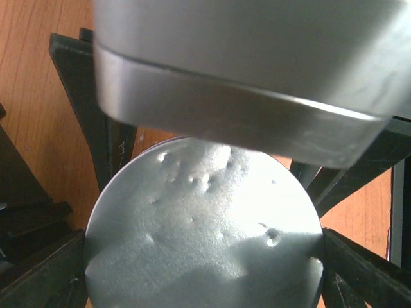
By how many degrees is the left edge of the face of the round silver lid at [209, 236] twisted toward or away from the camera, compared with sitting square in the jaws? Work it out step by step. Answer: Normal (right, down, forward): (0.02, -0.09, -1.00)
Line between the fingertips: (1.00, 0.00, 0.00)
Result: 1 deg toward the camera
